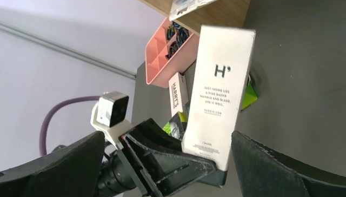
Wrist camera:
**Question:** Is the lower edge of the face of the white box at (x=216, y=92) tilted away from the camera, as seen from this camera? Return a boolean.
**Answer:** True

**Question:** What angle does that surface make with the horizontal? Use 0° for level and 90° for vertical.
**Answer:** 46 degrees

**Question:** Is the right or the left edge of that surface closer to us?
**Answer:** Right

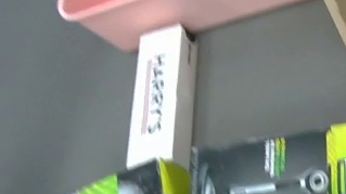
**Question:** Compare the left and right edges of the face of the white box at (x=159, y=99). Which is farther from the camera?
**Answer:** Left

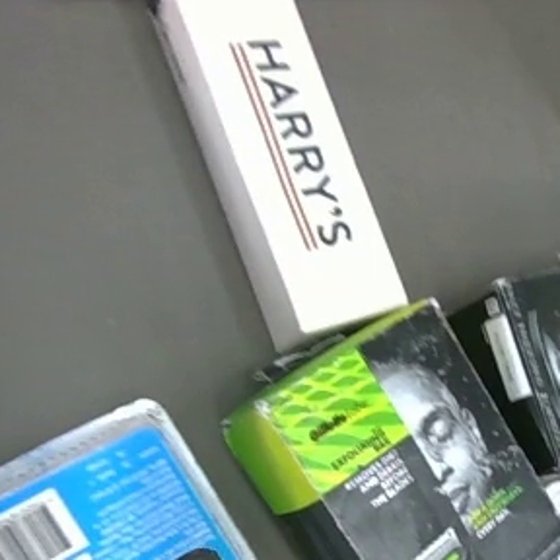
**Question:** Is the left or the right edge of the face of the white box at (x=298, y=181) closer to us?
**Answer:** Left

